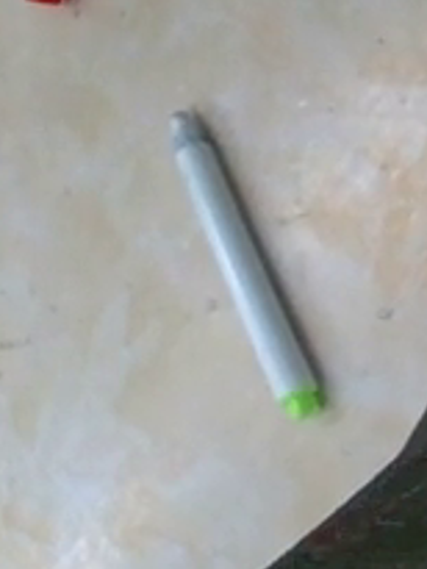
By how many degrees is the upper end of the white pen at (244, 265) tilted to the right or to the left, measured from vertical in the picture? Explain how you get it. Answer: Ends: upper (179, 111); lower (308, 417)
Result: to the left by 23°
